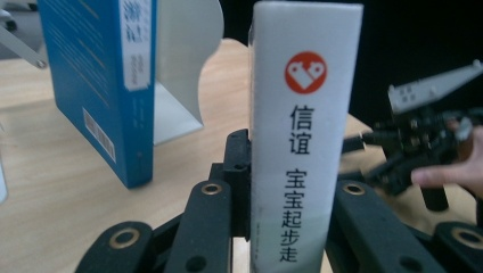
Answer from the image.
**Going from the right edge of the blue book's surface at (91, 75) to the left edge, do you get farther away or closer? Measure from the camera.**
Farther away.

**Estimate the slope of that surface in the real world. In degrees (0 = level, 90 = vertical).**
88°.

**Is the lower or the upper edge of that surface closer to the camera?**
Upper.

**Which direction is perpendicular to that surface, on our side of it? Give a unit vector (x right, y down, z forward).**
x=-0.65, y=0.34, z=-0.68

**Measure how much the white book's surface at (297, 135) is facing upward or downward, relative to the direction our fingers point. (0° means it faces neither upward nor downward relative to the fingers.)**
Down by 4°.

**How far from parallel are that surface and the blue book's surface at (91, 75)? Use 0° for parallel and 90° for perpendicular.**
39°.

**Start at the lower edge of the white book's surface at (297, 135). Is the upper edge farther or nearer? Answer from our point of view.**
Nearer.

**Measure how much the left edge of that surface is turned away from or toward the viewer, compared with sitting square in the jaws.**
Away by 2°.

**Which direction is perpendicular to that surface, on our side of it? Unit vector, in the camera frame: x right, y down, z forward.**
x=-0.04, y=0.37, z=-0.93

